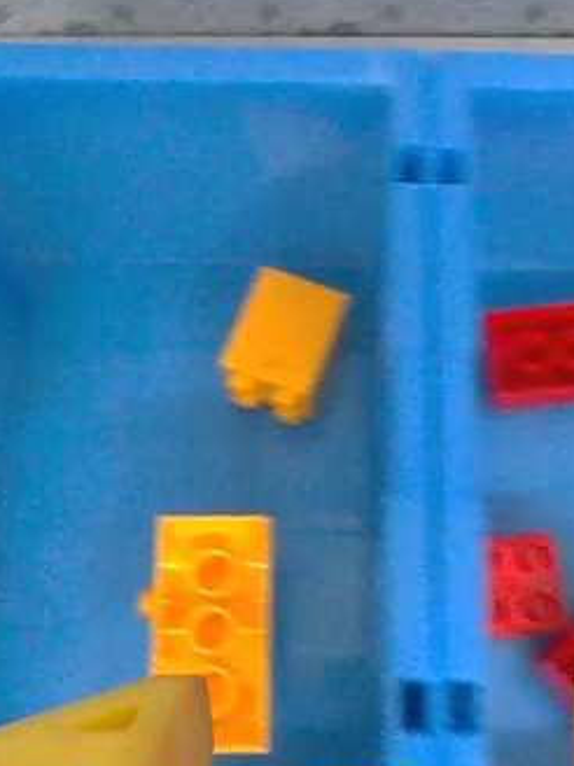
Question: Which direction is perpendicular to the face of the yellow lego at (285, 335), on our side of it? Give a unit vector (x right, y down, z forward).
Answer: (-0.09, -0.30, -0.95)

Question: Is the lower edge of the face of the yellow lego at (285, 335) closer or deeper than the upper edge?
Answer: closer

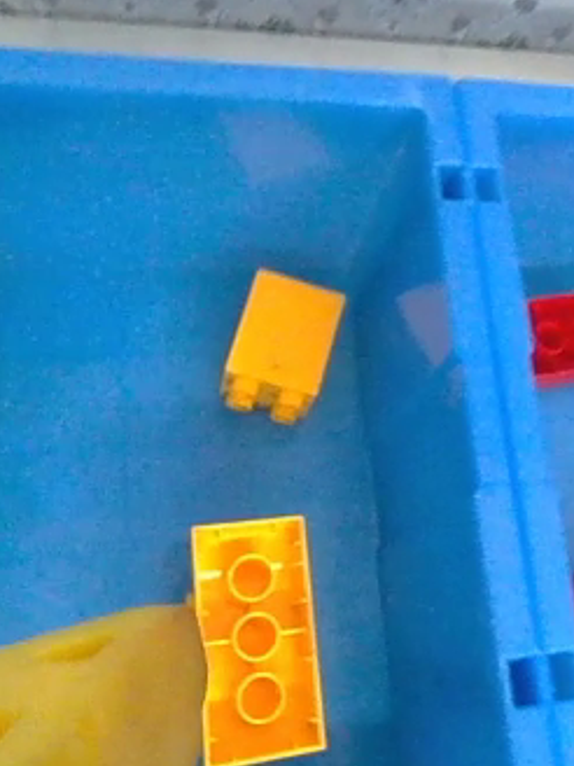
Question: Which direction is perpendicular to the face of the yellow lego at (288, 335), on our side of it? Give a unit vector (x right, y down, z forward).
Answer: (0.10, -0.27, -0.96)

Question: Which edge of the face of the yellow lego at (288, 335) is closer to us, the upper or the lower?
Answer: the lower edge

